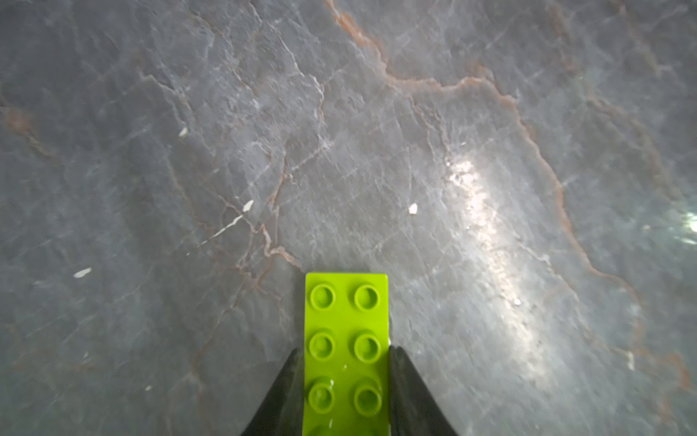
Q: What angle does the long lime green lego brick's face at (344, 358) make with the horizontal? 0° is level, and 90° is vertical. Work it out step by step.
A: Normal (right, down, forward): [-0.06, -0.17, -0.98]
Up: [-0.06, -0.06, -1.00]
Result: 6 deg
